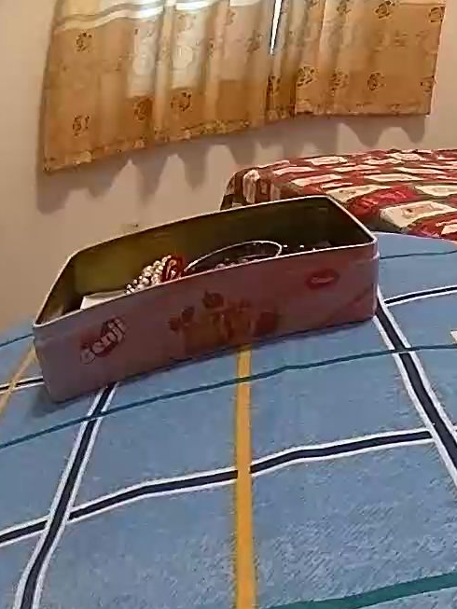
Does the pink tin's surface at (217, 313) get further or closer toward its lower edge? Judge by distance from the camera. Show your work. Normal (right, down, forward): (0.09, 0.29, -0.95)
Result: Further.
